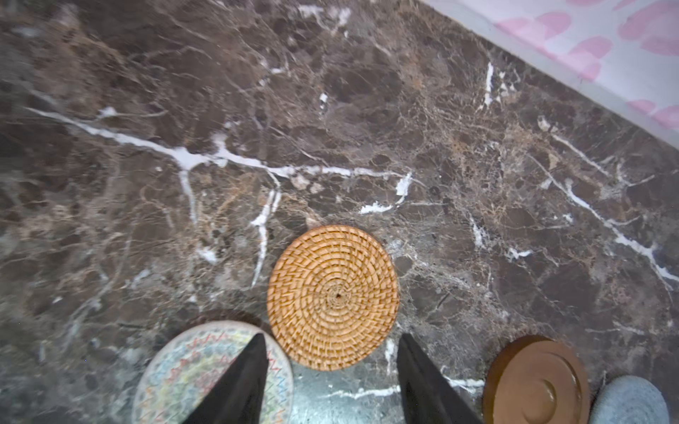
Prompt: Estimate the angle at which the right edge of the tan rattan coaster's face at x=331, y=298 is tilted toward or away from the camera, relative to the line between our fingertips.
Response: 11° away.

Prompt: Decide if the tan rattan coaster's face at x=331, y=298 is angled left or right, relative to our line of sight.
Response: Right.

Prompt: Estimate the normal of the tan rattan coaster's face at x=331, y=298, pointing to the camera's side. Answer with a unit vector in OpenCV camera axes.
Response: [0.22, -0.05, -0.97]

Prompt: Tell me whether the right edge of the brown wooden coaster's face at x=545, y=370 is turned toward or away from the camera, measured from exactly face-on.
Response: Away.

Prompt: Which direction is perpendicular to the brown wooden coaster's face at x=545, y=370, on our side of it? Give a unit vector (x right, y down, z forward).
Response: [0.19, 0.04, -0.98]

